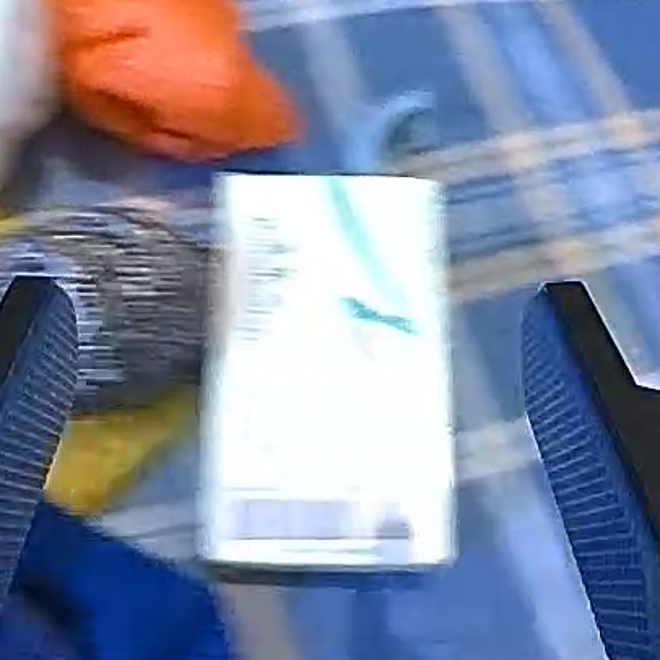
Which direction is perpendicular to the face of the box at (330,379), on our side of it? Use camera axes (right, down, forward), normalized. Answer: (0.04, -0.30, -0.95)
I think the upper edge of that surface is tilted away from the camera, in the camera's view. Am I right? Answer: yep
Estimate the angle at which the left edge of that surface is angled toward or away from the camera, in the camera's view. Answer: 3° toward
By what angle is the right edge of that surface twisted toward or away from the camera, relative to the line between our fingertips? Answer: 1° away
